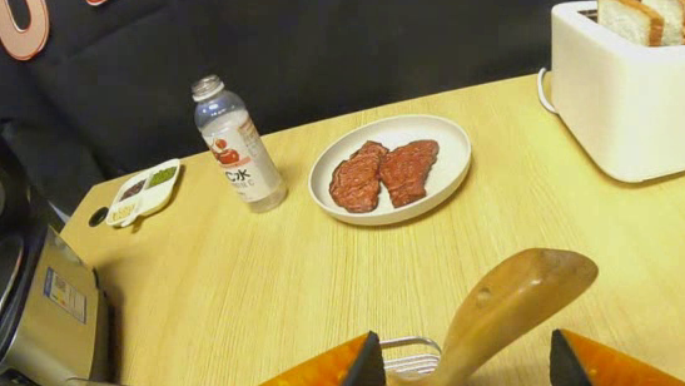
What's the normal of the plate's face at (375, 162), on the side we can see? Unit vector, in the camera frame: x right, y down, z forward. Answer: (-0.37, -0.70, -0.61)
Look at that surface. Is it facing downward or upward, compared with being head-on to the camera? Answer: up
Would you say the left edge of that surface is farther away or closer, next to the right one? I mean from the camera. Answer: farther away
